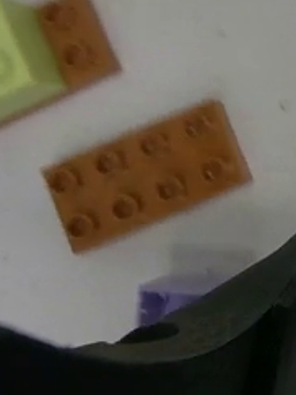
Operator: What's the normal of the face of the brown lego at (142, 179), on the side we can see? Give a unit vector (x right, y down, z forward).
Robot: (-0.43, 0.02, -0.90)
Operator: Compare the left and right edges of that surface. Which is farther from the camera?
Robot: The left edge.
